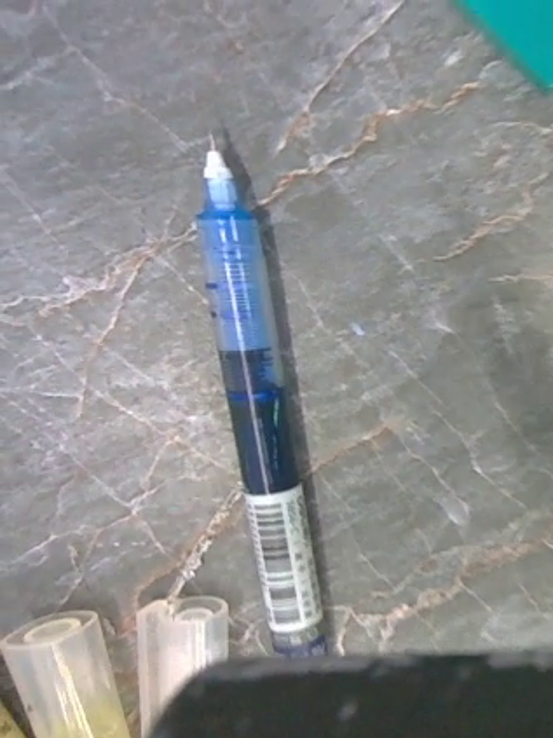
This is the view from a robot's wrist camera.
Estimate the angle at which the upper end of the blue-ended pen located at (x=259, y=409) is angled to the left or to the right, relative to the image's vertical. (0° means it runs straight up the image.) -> 10 degrees to the left.
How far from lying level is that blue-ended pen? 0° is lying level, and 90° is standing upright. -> 1 degree.
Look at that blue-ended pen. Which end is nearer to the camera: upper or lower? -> The upper end.
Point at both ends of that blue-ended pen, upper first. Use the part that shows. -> (x=213, y=143) and (x=303, y=659)
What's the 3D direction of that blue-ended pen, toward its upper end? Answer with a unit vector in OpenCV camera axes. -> [-0.12, -0.98, -0.14]
